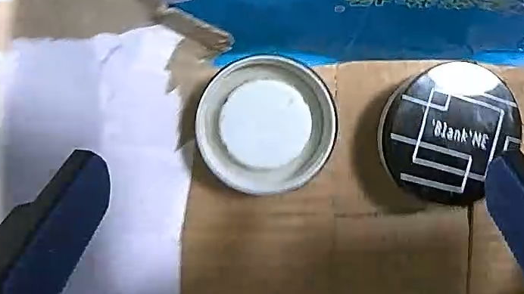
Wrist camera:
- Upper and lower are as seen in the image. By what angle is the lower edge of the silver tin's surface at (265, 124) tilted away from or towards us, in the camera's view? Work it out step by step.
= Normal (right, down, forward): [0.04, 0.12, -0.99]
Result: 4° away from us
